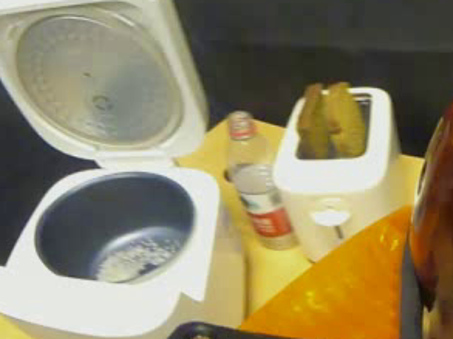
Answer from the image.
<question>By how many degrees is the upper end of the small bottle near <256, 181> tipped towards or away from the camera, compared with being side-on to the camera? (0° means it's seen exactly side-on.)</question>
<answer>30 degrees towards</answer>
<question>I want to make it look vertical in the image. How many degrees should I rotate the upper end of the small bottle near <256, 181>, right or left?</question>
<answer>turn it 16 degrees right</answer>
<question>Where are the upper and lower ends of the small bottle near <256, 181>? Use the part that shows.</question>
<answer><237, 111> and <278, 250></answer>
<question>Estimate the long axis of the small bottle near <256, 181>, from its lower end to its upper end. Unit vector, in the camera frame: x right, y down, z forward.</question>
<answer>[-0.21, -0.87, -0.45]</answer>
